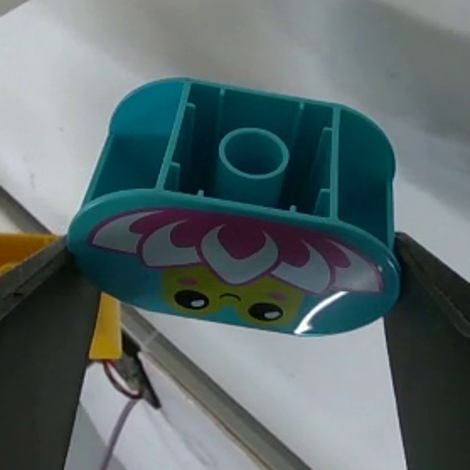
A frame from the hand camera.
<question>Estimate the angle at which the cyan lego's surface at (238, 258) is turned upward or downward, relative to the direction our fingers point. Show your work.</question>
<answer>Normal (right, down, forward): (-0.13, 0.75, -0.65)
Fingers: (0.04, -0.83, 0.55)
Result: Up by 7°</answer>
